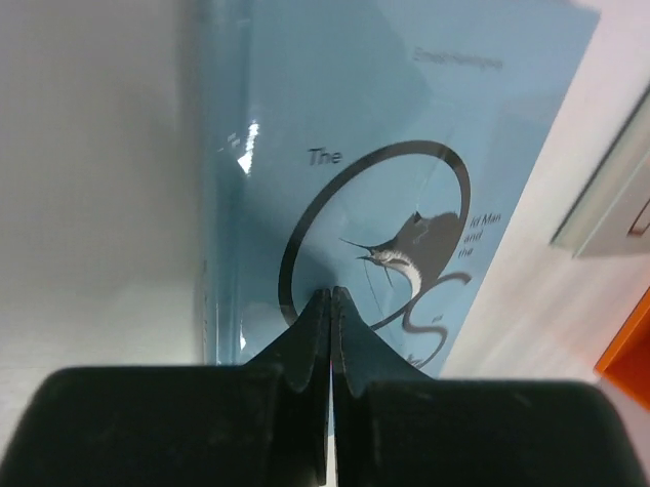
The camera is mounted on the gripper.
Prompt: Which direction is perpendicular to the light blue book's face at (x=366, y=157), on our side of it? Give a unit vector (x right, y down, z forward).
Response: (0.52, 0.51, -0.68)

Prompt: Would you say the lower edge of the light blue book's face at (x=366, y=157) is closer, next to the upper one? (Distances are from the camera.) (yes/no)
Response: no

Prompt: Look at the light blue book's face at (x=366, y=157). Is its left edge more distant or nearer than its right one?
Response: nearer

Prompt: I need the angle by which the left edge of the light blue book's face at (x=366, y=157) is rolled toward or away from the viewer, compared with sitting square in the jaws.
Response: toward by 32°

